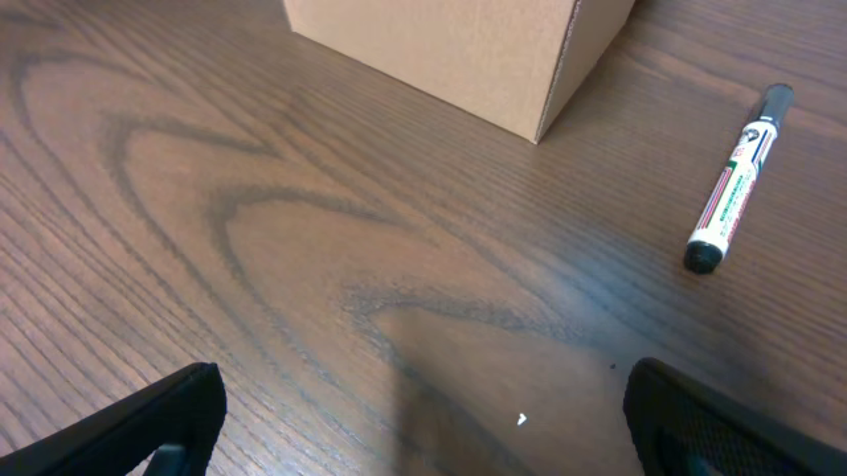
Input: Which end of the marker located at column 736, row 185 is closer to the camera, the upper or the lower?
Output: lower
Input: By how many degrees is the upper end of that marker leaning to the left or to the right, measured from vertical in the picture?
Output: right by 25 degrees
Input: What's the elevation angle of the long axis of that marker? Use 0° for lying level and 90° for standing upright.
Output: 2 degrees
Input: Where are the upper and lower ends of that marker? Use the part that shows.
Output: column 783, row 85 and column 695, row 273
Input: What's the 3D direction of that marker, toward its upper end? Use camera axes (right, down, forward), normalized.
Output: (0.60, -0.69, 0.41)
